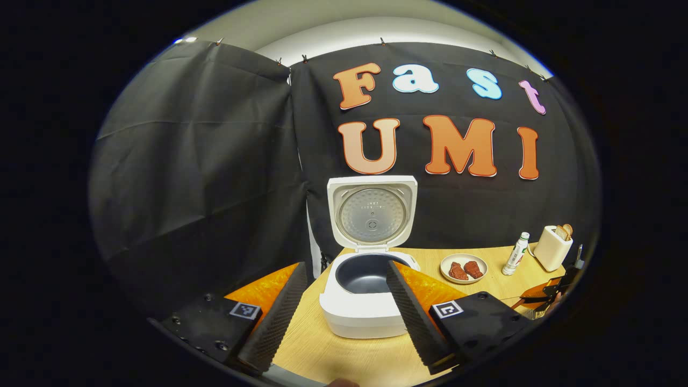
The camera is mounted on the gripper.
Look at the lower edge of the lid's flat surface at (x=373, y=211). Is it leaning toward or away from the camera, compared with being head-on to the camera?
Away
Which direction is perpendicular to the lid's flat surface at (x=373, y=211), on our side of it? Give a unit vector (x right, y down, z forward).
x=-0.14, y=0.38, z=-0.92
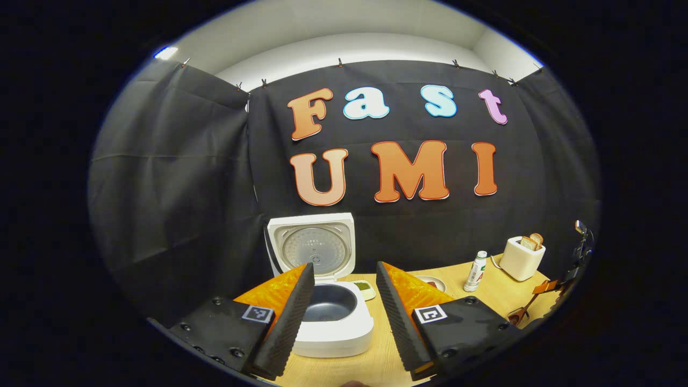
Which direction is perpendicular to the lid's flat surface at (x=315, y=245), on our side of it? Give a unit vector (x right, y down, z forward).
x=0.07, y=0.25, z=-0.97
